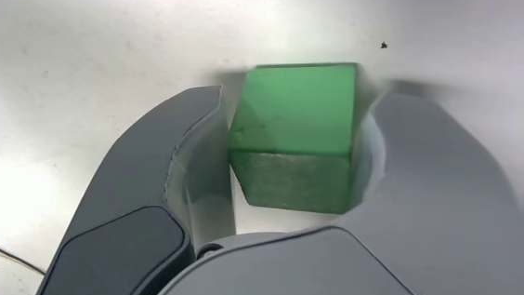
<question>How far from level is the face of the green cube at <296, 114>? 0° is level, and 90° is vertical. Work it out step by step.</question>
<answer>Normal (right, down, forward): (-0.19, -0.61, -0.77)
Up: (-0.22, 0.68, -0.70)
Result: 80 degrees.</answer>
